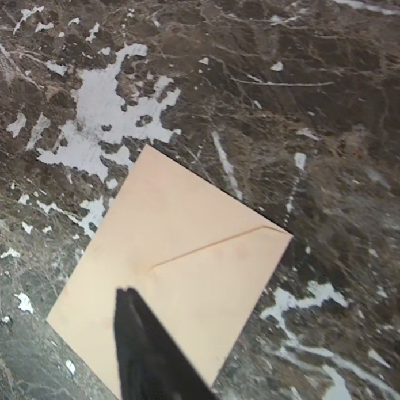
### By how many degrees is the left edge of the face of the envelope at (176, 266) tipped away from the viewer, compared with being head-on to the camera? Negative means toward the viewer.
6

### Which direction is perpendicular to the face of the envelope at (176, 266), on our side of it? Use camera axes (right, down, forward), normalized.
[-0.04, -0.05, -1.00]

